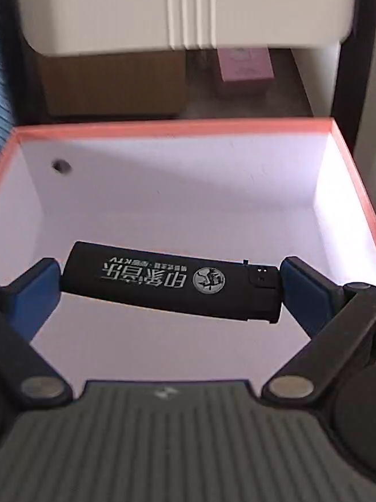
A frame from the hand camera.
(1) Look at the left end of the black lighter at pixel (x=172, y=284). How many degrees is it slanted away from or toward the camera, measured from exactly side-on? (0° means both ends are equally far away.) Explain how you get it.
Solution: Ends: left (x=63, y=264); right (x=283, y=299)
Axis, right to left (right, down, forward): [-0.99, -0.15, 0.07]
Result: 6° away from the camera.
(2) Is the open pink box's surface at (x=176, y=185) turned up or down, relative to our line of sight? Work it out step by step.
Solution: Normal (right, down, forward): [-0.02, 0.71, -0.70]
Result: Down.
